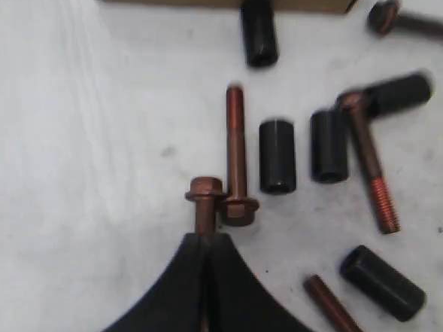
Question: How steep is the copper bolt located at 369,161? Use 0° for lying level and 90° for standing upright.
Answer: 9°

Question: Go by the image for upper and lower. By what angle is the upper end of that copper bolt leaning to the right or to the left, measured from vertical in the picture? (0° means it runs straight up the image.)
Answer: 16° left

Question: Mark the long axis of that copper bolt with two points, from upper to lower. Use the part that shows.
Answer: 350,92 and 390,233

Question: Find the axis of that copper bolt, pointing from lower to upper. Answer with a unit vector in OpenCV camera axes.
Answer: x=-0.23, y=-0.97, z=0.06

